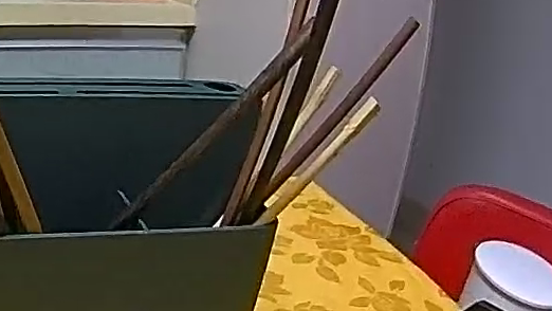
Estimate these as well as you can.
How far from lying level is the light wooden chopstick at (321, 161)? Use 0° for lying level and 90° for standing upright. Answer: 55 deg.
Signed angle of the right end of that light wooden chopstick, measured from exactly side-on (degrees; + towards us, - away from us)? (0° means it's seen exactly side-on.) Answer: 9
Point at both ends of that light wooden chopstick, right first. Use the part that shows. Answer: (377, 101) and (261, 217)
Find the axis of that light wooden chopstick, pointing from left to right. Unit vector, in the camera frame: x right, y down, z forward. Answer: (0.72, -0.66, -0.19)
